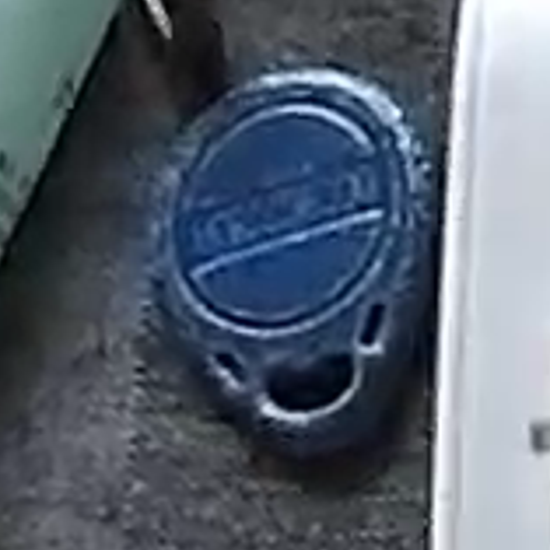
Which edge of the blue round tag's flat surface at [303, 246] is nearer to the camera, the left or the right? Right
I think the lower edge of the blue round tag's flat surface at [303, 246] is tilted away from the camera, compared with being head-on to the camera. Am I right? No
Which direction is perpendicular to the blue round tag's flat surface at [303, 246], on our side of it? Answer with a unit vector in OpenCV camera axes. [-0.38, -0.33, -0.87]
